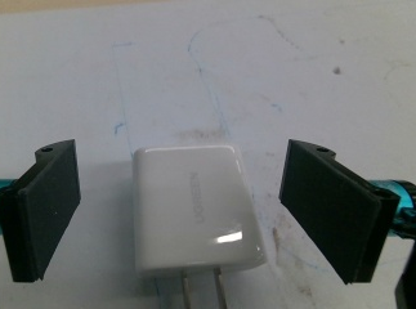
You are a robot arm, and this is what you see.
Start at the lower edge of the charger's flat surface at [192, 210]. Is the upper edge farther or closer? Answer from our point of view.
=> Farther.
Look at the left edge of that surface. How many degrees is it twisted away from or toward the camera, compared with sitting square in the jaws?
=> Toward the camera by 1°.
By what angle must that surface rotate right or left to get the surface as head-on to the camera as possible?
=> Turn it left by 8°.
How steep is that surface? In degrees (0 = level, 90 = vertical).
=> 1°.
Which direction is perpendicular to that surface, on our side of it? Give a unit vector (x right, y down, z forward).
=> (0.17, -0.53, -0.83)
